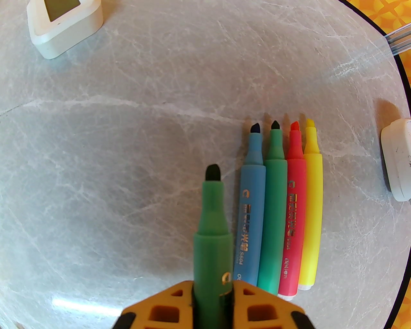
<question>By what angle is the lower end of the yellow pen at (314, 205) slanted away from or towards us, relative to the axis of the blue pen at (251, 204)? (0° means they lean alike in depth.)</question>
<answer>0 degrees.</answer>
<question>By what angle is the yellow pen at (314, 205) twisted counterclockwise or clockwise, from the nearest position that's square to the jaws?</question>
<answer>3 degrees CW.</answer>
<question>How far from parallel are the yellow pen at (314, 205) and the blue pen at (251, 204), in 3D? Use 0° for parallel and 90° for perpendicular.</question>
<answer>2 degrees.</answer>
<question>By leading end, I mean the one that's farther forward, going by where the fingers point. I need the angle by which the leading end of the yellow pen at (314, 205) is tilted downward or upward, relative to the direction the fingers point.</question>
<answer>57 degrees up.</answer>
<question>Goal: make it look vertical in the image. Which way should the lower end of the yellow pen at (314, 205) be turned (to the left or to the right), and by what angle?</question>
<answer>Turn it 2 degrees right.</answer>
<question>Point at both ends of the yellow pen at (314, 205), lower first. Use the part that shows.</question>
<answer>(305, 290) and (310, 118)</answer>
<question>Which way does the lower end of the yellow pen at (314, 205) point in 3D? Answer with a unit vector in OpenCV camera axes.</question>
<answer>[-0.03, 0.99, -0.15]</answer>
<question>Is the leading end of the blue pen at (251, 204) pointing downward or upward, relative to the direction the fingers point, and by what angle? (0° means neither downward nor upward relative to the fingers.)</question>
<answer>58 degrees up.</answer>
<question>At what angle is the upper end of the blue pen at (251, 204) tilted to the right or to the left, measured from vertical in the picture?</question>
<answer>3 degrees right.</answer>
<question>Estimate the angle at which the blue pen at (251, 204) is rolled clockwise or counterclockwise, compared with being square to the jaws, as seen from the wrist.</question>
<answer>4 degrees CW.</answer>
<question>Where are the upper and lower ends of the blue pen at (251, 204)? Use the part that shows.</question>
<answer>(254, 123) and (244, 284)</answer>
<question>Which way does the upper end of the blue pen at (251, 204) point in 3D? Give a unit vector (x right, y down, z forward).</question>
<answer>[0.06, -0.99, 0.14]</answer>
